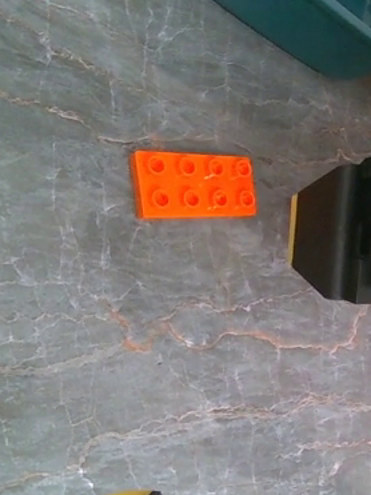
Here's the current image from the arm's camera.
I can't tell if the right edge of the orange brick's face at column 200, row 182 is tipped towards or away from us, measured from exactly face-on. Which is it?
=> Away from us
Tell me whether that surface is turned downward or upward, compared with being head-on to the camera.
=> Upward
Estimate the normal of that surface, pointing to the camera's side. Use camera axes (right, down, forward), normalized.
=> x=0.41, y=-0.13, z=-0.91
